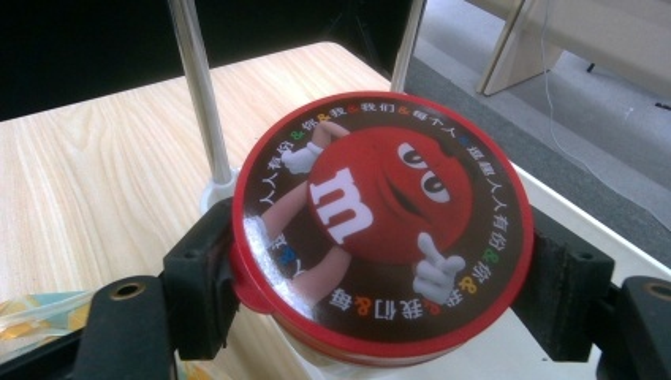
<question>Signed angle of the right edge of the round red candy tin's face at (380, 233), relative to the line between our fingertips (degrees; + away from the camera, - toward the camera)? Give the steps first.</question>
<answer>Normal (right, down, forward): (0.06, -0.47, -0.88)
Line between the fingertips: (1.00, 0.01, 0.01)
Result: 3</answer>
